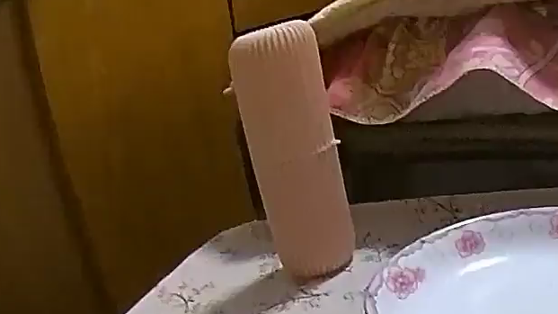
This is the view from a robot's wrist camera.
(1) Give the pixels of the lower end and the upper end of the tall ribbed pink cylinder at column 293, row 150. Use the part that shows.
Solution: column 321, row 276 and column 272, row 25
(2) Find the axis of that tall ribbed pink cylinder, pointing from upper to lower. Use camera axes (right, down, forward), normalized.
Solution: [0.24, 0.94, 0.25]
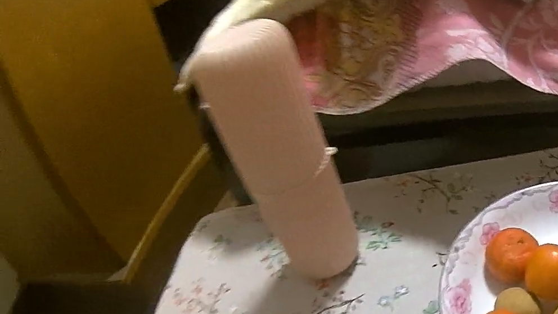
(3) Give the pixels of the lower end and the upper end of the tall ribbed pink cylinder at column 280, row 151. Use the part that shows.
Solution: column 337, row 273 and column 231, row 28
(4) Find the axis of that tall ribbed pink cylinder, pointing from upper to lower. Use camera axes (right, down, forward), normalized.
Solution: [0.37, 0.79, 0.50]
